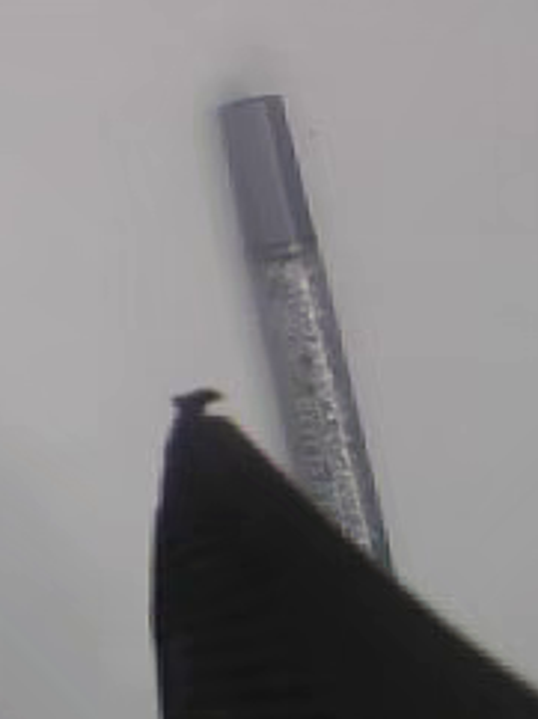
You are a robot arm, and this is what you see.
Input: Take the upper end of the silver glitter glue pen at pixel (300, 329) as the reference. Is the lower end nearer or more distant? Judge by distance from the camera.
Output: More distant.
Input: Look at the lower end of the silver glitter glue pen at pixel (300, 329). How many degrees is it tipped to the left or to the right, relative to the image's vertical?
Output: Right by 13°.
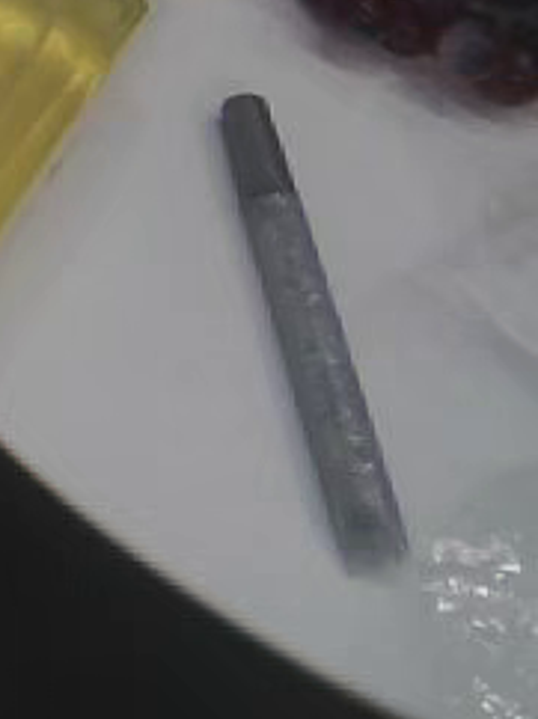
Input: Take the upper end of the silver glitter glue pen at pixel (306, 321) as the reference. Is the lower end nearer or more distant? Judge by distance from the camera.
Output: Nearer.
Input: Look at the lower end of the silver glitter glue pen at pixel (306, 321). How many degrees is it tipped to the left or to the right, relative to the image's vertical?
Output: Right by 17°.
